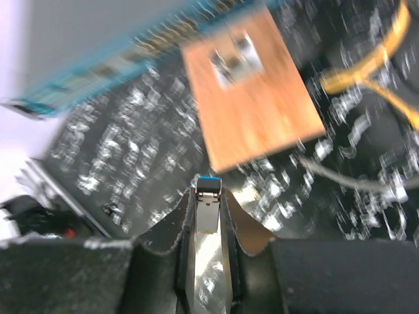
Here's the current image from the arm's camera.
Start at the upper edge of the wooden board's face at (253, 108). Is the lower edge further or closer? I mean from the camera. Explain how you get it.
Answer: Normal (right, down, forward): x=-0.42, y=-0.27, z=-0.87
Result: Closer
